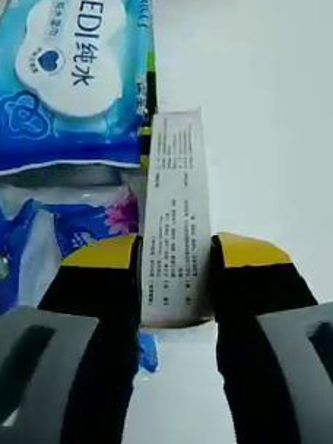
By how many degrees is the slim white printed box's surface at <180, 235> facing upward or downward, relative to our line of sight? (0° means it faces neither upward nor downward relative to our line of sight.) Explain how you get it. Normal (right, down, forward): (-0.02, -0.54, -0.84)
Result: up by 30°
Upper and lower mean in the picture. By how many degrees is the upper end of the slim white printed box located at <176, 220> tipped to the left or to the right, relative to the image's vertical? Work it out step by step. Ends: upper <177, 109>; lower <175, 328>
Result: right by 1°
